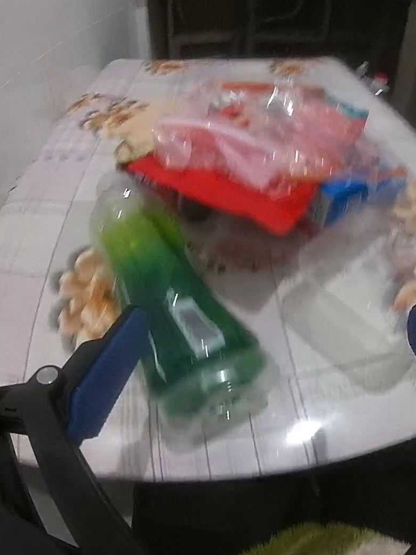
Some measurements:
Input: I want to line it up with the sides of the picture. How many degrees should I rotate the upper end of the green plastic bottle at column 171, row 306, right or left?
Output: turn it right by 28°
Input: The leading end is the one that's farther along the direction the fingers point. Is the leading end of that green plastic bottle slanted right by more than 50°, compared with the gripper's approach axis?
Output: no
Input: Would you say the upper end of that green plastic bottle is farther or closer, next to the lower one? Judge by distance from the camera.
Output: farther
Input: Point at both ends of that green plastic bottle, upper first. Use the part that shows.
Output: column 117, row 184 and column 240, row 420
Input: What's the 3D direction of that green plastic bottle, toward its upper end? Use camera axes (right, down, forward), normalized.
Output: [-0.44, -0.68, 0.59]
